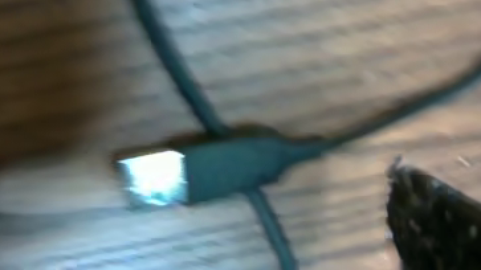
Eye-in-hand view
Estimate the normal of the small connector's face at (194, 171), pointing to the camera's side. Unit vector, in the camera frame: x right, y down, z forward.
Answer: [0.31, 0.31, -0.90]
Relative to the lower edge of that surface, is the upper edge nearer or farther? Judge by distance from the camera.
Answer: nearer
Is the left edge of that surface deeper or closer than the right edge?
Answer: closer
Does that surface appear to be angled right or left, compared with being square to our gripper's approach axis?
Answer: right
